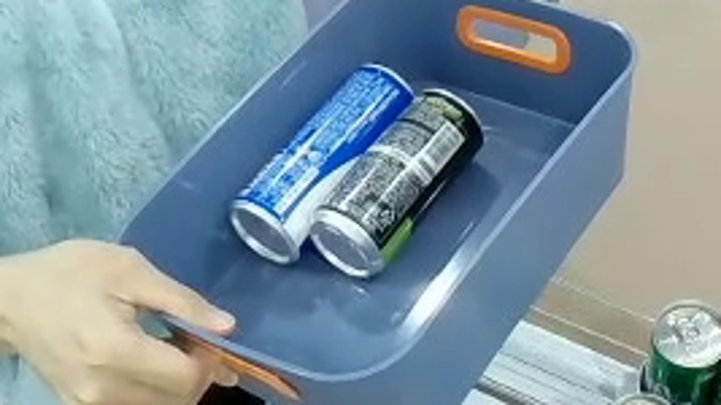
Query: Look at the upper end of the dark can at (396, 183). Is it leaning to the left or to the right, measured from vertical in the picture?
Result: to the right
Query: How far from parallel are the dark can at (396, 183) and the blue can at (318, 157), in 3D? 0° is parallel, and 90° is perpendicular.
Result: 2 deg
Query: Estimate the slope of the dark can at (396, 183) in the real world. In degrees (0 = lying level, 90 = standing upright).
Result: 0 deg
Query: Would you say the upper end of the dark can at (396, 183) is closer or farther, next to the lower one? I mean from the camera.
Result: farther
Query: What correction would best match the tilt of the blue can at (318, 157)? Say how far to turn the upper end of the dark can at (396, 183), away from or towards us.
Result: turn it away from us by 1 deg
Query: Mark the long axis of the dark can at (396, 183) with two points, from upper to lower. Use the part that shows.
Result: (464, 103) and (330, 263)
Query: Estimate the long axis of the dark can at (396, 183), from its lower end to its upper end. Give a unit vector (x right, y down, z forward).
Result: x=0.57, y=-0.70, z=0.43
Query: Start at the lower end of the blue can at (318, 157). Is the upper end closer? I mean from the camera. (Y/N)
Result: N
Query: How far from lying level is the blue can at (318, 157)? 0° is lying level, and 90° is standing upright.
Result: 0 deg
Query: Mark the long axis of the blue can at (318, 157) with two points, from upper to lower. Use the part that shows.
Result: (393, 71) and (246, 244)
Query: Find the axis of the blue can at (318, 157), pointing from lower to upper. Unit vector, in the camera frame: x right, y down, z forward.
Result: x=0.55, y=-0.70, z=0.45
